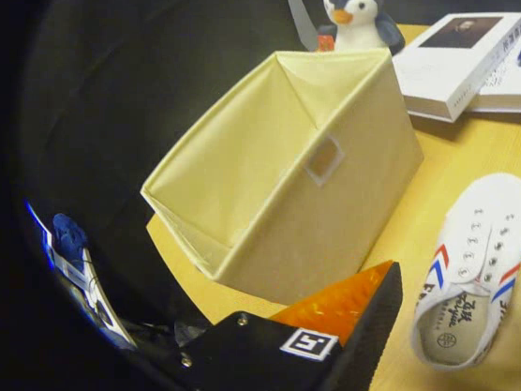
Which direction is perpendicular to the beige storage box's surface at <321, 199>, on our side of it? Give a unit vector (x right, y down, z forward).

x=0.56, y=0.31, z=-0.77

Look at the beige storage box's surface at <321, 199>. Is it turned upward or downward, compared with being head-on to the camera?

down

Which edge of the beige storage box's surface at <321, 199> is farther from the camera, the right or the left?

right

